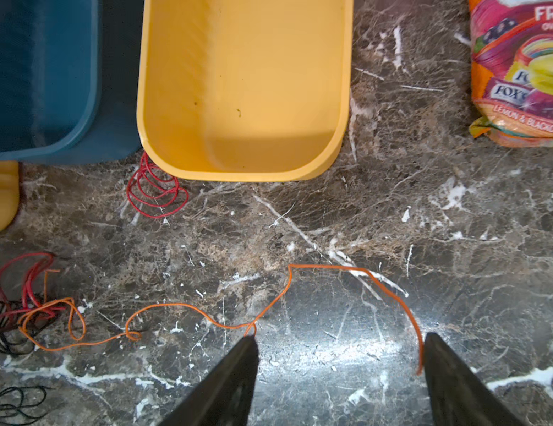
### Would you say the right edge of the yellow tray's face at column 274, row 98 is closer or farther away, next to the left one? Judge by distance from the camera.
Closer.

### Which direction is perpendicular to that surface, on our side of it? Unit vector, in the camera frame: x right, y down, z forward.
x=-0.36, y=-0.04, z=-0.93

